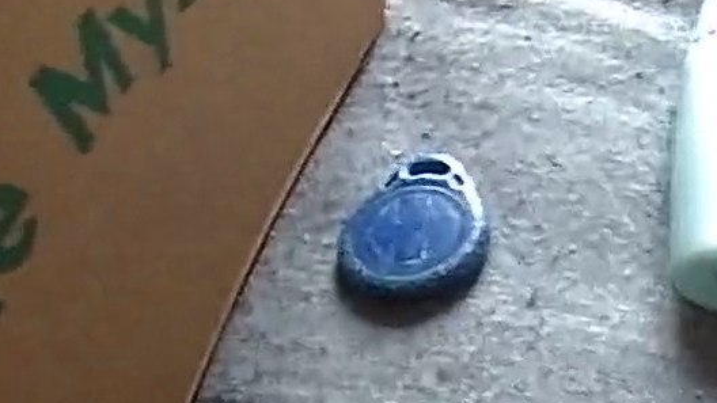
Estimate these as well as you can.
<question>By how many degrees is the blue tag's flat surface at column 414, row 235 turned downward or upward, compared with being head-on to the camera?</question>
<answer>Upward by 39 degrees.</answer>
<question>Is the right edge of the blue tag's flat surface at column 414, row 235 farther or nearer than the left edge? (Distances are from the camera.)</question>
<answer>Nearer.</answer>
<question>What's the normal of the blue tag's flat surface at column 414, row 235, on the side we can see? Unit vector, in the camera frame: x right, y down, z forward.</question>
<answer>x=-0.25, y=-0.64, z=-0.72</answer>
